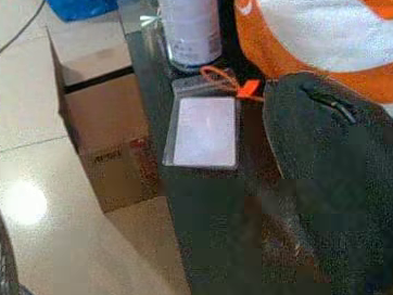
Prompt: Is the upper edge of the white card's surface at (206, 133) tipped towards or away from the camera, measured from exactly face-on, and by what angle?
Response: away from the camera by 39 degrees

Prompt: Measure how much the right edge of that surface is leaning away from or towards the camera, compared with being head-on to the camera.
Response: towards the camera by 5 degrees

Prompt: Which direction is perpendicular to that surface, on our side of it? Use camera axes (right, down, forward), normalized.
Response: (-0.09, -0.61, -0.79)

